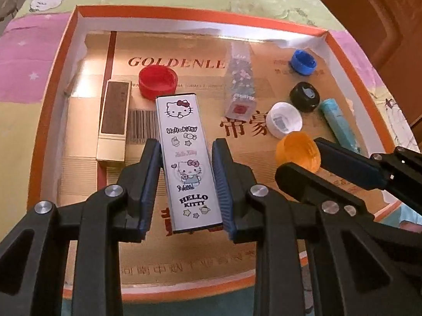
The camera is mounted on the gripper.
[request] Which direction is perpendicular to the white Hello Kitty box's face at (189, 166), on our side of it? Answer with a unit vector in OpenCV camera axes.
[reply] x=0.15, y=-0.33, z=-0.93
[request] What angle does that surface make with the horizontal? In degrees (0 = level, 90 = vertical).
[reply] 7 degrees.
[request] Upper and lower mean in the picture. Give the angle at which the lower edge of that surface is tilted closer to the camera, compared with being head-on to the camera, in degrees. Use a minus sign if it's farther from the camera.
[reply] 17
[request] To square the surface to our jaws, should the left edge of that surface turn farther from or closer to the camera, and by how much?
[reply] Turn it farther from the camera by 3 degrees.
